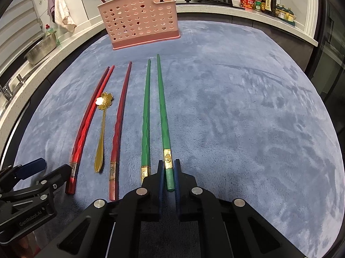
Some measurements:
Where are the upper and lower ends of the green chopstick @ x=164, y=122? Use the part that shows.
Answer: x=158, y=54 and x=171, y=191
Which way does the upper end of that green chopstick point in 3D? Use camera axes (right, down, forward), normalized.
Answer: x=-0.11, y=-0.82, z=0.56
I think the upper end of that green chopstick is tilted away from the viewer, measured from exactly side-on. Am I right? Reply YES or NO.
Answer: YES
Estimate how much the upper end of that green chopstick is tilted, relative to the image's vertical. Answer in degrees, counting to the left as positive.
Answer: 6
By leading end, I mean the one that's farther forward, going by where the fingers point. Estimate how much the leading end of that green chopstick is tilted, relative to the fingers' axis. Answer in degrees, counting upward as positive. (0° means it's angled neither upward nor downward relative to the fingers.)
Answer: 42
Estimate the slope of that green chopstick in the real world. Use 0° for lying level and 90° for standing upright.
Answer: 1°
